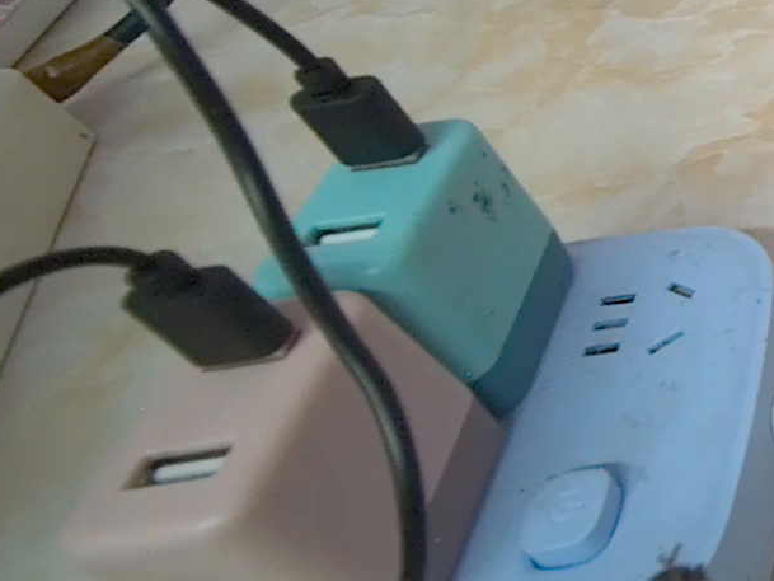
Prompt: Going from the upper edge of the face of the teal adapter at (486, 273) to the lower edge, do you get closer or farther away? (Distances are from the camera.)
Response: closer

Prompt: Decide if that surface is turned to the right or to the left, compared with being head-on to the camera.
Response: right

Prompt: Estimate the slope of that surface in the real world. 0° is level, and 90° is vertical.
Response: 89°

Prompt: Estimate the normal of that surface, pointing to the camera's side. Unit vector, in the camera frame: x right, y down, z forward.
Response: (0.78, -0.08, -0.62)

